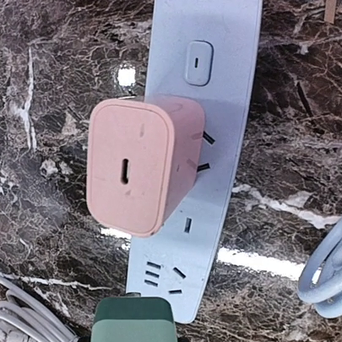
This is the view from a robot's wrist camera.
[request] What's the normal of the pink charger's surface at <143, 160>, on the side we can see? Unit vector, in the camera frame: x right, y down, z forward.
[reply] x=-0.31, y=0.27, z=-0.91
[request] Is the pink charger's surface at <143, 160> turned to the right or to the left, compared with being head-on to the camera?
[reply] to the left
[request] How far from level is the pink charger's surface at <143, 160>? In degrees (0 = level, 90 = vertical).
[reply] 0 degrees
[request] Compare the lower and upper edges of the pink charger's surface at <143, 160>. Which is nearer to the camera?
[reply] the upper edge
